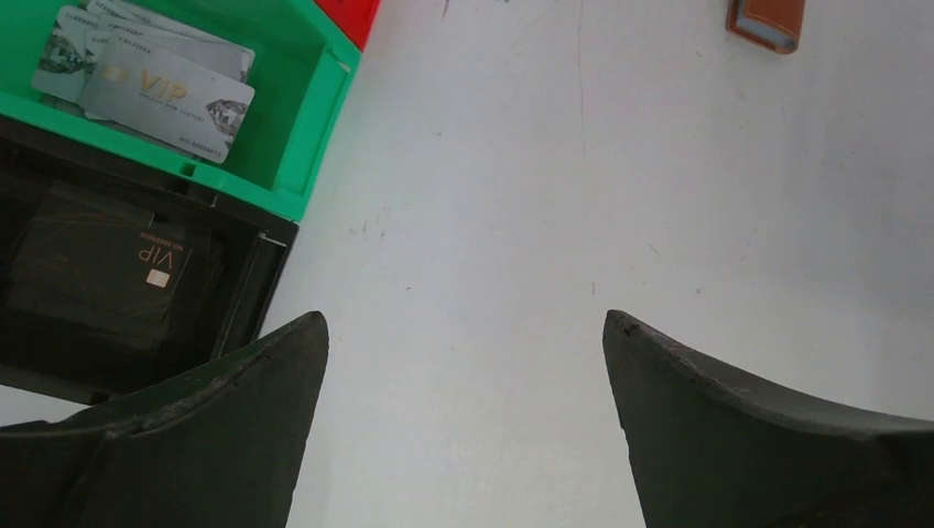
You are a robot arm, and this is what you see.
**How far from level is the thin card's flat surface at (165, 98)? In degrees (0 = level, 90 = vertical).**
1 degree

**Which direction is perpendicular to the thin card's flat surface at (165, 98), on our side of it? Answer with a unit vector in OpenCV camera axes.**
(0.24, -0.01, -0.97)

